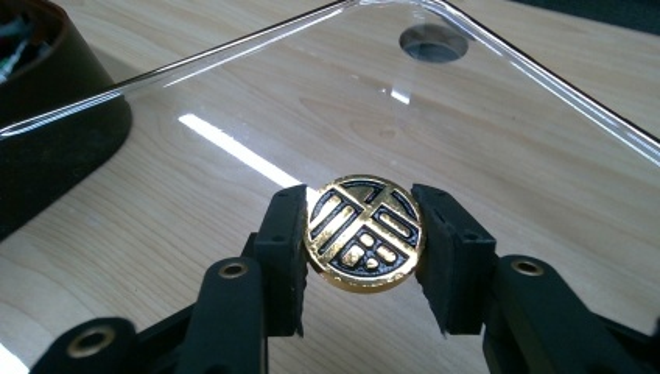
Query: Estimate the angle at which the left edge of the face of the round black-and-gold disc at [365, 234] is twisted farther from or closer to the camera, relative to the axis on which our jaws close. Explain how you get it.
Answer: Normal (right, down, forward): (-0.08, -0.52, -0.85)
Line between the fingertips: (1.00, 0.01, 0.01)
Result: Farther by 5°.
